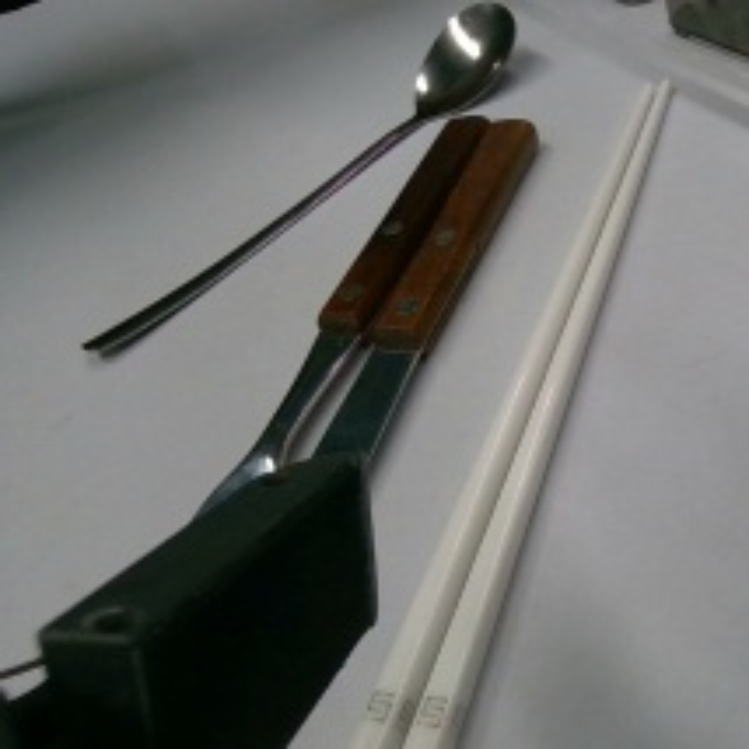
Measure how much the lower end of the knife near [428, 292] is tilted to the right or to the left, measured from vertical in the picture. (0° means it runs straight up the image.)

28° to the left

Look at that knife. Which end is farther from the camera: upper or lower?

The upper end

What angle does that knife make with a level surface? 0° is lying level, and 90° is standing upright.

3°

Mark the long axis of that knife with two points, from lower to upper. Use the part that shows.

[336, 465] and [521, 118]

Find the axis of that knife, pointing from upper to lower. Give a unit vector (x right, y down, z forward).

(-0.40, 0.77, -0.50)

